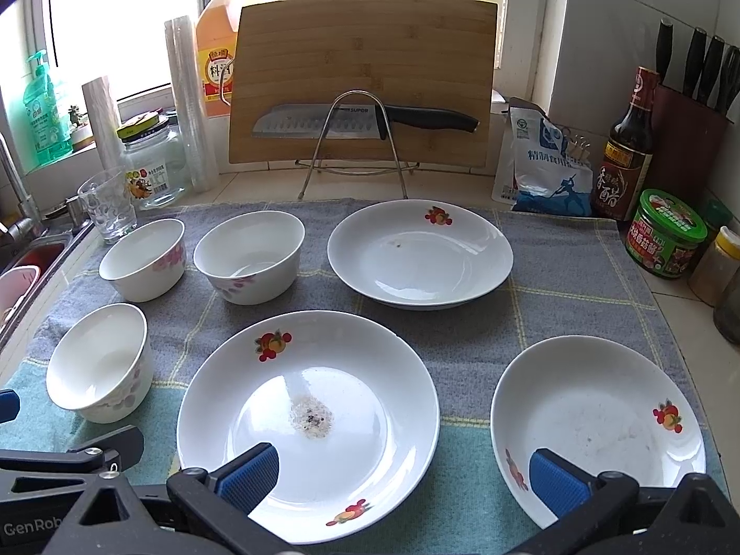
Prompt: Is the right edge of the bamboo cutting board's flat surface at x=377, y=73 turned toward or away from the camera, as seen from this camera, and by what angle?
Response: toward the camera by 8°

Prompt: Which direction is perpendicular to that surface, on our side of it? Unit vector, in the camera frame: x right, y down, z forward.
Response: [-0.15, 0.30, -0.94]

